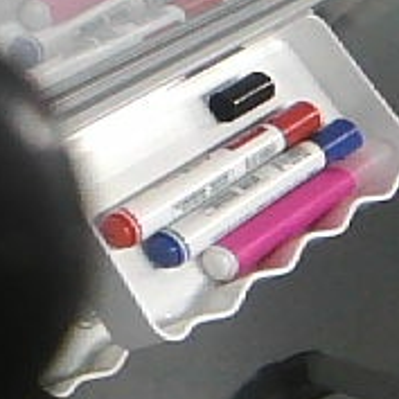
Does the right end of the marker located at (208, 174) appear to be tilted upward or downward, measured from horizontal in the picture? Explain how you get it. Ends: right (316, 108); left (104, 238)
Result: Upward.
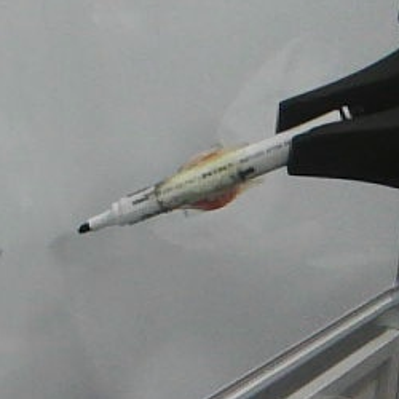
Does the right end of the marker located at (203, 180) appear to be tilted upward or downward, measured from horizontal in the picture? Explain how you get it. Ends: right (343, 120); left (79, 232)
Result: Upward.
